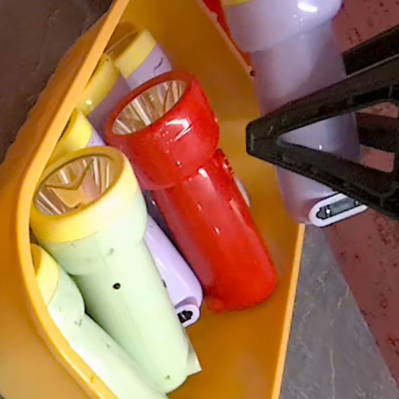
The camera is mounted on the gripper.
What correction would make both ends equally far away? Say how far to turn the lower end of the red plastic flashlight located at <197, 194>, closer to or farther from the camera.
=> Turn it 37° closer to the camera.
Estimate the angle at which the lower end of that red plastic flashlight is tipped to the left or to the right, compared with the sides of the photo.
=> 24° right.
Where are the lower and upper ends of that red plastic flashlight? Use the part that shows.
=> <248, 307> and <145, 82>
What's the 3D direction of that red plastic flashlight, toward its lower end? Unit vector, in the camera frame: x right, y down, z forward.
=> [0.35, 0.73, 0.59]
